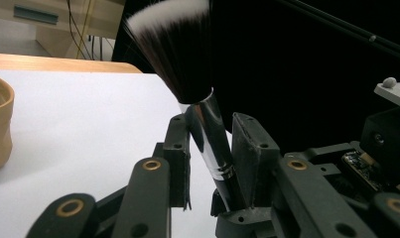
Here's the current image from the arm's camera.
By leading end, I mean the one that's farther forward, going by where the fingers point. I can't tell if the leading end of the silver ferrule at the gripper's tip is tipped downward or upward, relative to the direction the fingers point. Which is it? Down
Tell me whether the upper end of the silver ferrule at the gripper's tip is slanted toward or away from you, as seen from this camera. Toward
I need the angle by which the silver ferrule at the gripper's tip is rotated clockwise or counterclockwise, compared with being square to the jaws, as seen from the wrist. CCW by 20 deg
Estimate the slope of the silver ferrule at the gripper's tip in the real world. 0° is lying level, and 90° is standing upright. 45 deg
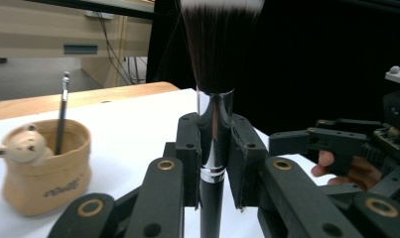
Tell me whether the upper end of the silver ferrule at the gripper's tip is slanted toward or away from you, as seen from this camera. Toward
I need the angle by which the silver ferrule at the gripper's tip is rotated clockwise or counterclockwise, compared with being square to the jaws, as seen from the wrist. 0 deg
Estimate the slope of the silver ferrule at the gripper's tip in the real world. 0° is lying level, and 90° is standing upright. 75 deg
